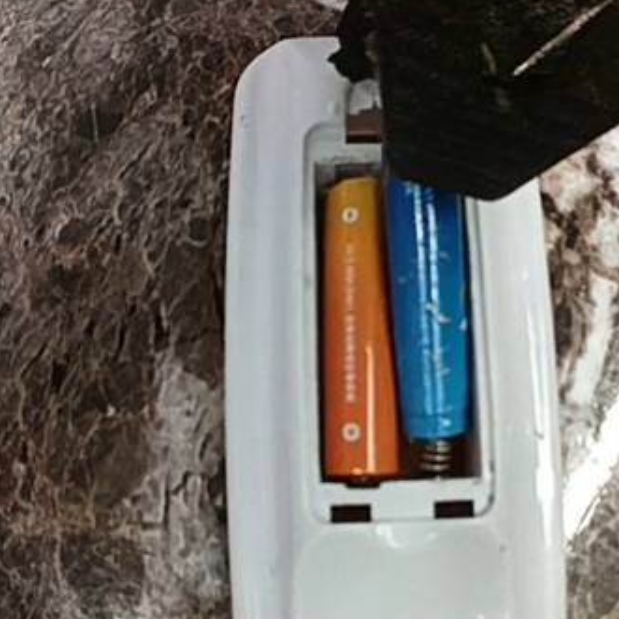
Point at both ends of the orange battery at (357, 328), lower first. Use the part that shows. (367, 477) and (348, 178)
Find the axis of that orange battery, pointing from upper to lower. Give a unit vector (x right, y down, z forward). x=0.05, y=0.97, z=-0.23
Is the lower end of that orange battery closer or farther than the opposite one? Closer
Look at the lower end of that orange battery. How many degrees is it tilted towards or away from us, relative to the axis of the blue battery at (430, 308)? 5° towards us
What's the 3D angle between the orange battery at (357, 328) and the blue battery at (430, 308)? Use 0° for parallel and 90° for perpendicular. 5°
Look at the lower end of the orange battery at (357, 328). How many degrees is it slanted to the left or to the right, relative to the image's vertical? 4° to the right
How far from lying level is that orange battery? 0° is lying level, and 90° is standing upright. 1°
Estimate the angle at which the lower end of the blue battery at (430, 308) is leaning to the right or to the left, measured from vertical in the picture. 2° to the right
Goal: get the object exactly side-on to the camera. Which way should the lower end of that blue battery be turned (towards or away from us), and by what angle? Turn it 8° away from us
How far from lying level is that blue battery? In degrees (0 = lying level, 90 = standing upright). 6°
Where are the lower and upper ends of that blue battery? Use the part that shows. (435, 442) and (424, 174)
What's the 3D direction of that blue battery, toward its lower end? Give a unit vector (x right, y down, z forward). x=0.02, y=0.99, z=-0.14
